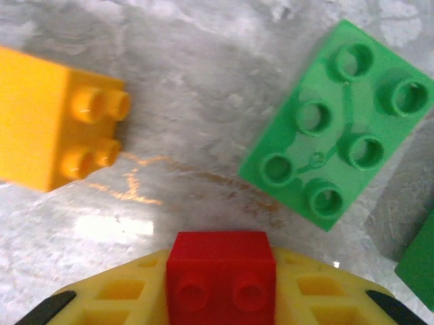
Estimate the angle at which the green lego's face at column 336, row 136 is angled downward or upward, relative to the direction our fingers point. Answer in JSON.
{"direction": "up", "degrees": 14}
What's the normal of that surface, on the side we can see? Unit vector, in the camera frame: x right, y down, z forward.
x=-0.06, y=0.19, z=-0.98
